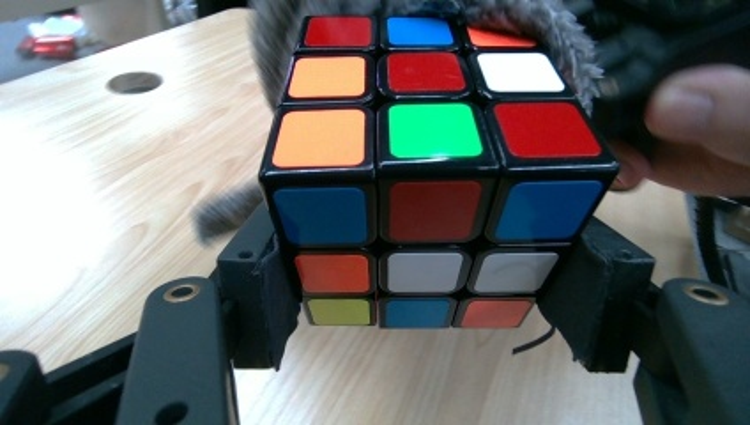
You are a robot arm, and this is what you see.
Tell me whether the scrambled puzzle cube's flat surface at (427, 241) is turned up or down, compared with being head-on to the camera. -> down
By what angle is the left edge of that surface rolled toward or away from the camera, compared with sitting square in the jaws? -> 0 degrees
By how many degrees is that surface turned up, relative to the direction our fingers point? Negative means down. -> -28
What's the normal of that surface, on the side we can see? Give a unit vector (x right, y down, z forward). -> [0.00, 0.71, -0.70]
